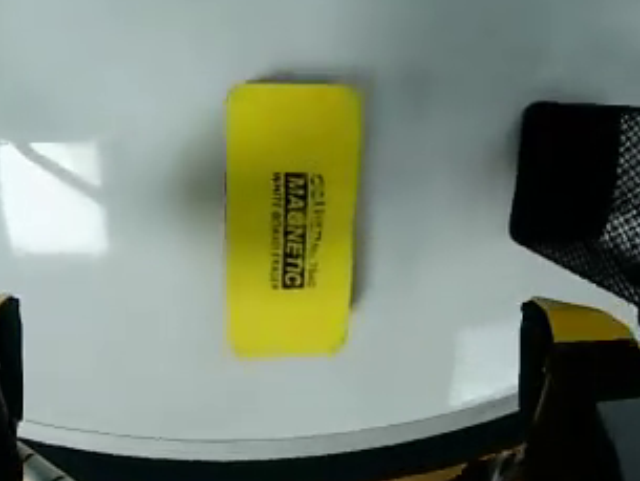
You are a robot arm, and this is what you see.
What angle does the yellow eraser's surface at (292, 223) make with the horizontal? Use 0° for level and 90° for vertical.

1°.

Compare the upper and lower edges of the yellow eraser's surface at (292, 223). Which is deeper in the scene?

The lower edge.

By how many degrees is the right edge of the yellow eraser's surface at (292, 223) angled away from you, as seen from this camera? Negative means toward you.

6

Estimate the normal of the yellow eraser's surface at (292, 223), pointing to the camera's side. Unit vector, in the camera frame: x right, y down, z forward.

x=0.17, y=0.31, z=-0.94

